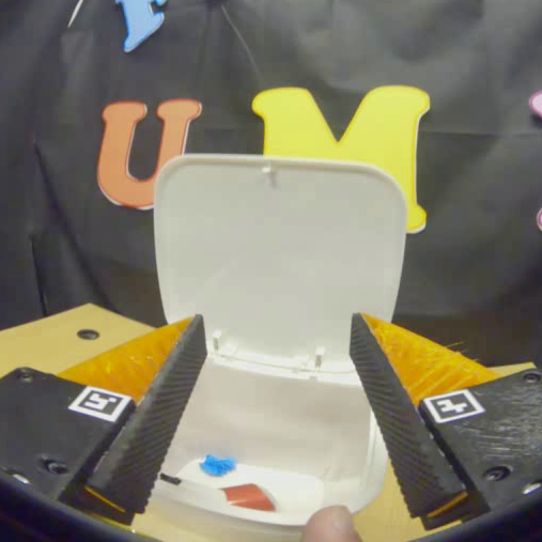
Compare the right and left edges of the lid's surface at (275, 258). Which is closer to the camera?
the right edge

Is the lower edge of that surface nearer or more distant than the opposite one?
more distant

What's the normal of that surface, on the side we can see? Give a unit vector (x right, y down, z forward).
(-0.27, 0.42, -0.87)

